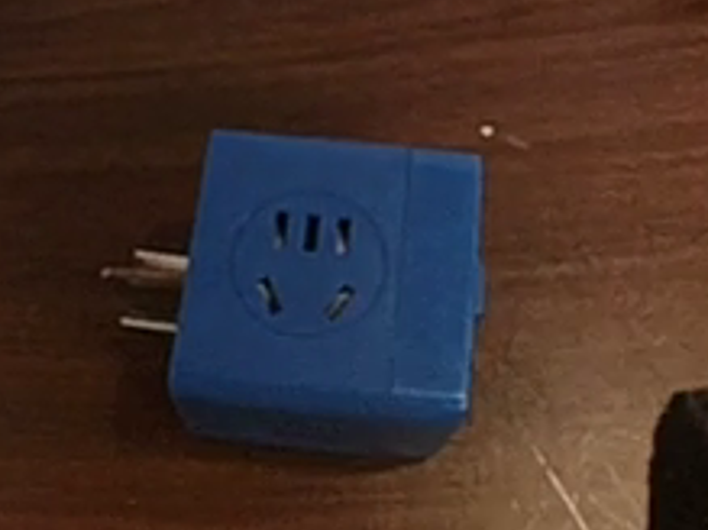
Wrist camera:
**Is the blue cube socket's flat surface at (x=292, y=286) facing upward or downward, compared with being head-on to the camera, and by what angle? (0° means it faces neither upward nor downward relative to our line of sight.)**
up by 16°

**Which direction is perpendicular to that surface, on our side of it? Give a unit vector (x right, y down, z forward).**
[0.02, -0.29, -0.96]

